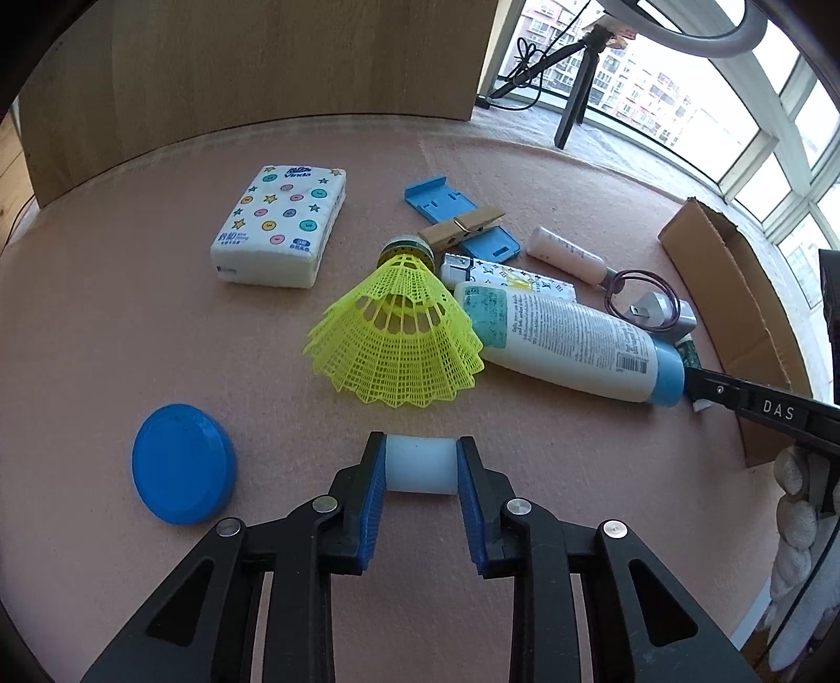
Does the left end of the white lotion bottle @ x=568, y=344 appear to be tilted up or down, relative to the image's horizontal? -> Up.
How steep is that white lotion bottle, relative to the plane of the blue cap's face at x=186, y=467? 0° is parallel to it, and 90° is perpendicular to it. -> 4°.
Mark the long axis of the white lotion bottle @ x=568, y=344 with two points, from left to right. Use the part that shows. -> x=450, y=305 and x=683, y=389
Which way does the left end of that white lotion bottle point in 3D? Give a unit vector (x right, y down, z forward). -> (-0.96, -0.29, 0.02)
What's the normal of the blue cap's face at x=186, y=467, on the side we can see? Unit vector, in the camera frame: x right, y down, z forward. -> (0.20, -0.45, -0.87)
